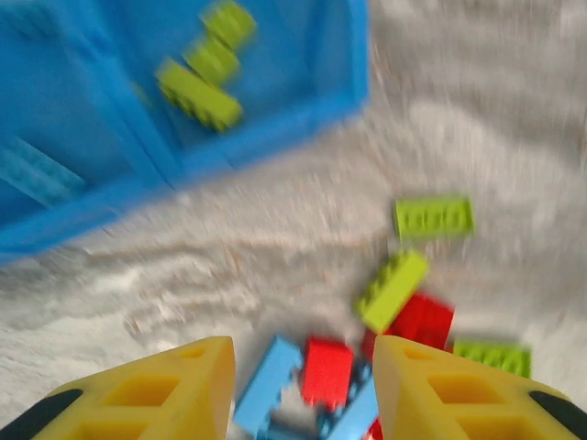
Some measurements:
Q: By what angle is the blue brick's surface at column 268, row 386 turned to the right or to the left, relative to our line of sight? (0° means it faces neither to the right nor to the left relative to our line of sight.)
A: 1° right
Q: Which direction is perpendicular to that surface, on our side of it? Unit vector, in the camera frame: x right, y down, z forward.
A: x=0.07, y=-0.14, z=-0.99
